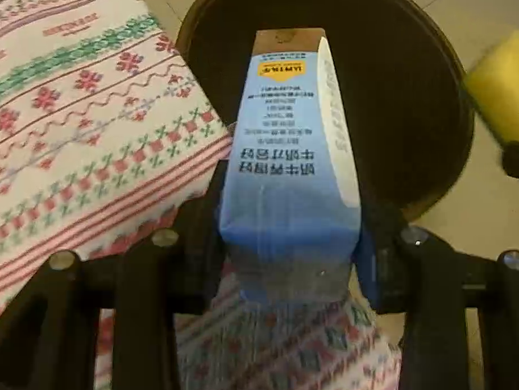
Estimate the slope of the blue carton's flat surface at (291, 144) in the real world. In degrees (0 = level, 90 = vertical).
26°.
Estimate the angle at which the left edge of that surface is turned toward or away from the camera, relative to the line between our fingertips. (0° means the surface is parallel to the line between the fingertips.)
0°.
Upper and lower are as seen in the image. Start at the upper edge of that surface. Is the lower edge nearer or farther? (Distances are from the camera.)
Nearer.
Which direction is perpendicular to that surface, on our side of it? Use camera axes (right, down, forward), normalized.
x=-0.05, y=-0.61, z=-0.79
